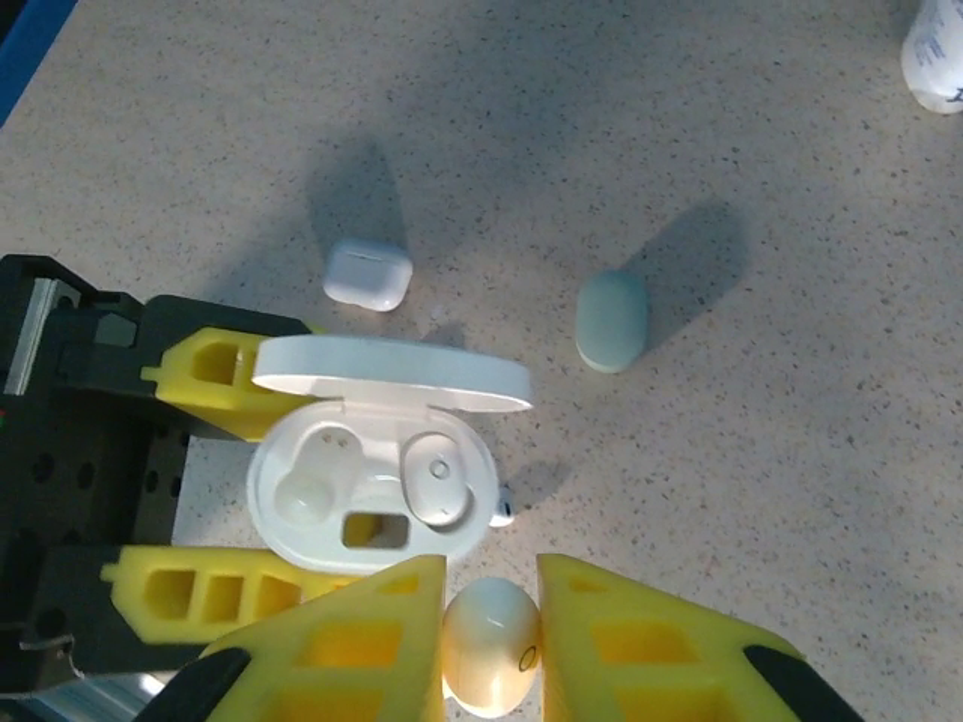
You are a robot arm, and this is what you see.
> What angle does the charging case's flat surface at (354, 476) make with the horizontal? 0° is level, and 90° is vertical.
25°.
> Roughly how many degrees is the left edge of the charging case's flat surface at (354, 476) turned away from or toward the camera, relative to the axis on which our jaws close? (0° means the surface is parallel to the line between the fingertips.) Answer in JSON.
{"direction": "toward", "degrees": 13}
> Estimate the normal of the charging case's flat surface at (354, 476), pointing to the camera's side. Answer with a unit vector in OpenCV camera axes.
x=0.22, y=-0.15, z=-0.96
